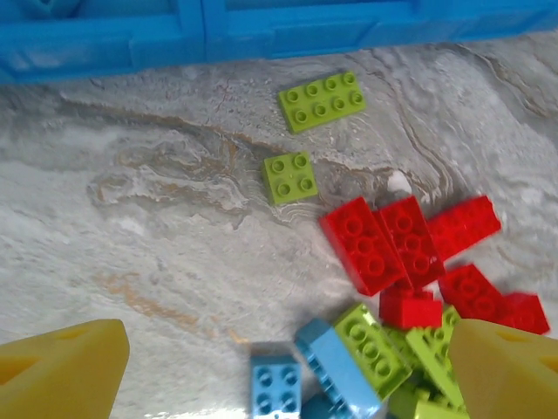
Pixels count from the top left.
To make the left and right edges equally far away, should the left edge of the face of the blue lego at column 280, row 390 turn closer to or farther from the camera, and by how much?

Turn it 13 degrees farther from the camera

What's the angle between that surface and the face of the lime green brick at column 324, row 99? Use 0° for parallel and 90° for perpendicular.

3 degrees

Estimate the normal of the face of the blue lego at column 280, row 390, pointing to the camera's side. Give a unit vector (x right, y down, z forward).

x=0.22, y=-0.17, z=-0.96

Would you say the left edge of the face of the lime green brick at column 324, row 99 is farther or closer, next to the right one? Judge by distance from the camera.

Closer

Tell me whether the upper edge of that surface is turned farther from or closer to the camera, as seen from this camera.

Farther from the camera

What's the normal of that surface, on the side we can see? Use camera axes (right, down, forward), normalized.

x=0.21, y=-0.12, z=-0.97

